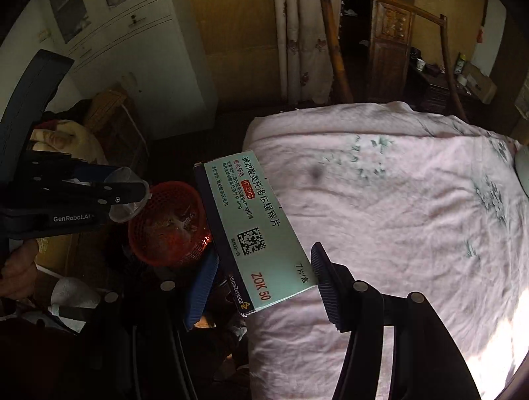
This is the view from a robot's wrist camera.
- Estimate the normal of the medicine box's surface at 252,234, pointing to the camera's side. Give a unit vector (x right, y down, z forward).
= (0.02, -0.50, -0.86)
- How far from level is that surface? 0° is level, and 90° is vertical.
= 5°
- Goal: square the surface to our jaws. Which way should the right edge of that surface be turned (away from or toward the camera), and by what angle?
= turn it 1° toward the camera
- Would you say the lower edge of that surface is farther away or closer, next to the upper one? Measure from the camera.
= closer
